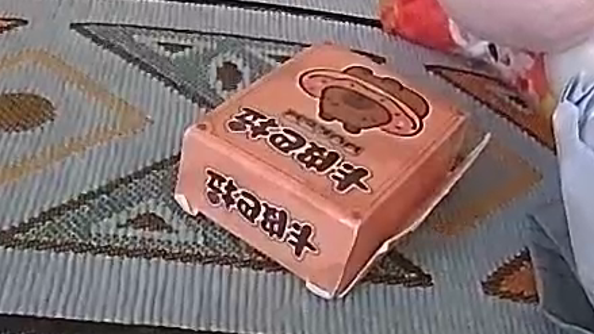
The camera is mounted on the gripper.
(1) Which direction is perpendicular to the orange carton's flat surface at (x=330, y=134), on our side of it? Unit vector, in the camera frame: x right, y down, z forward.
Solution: x=0.20, y=-0.76, z=-0.61
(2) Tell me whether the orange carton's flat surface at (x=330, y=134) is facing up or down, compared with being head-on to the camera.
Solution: up
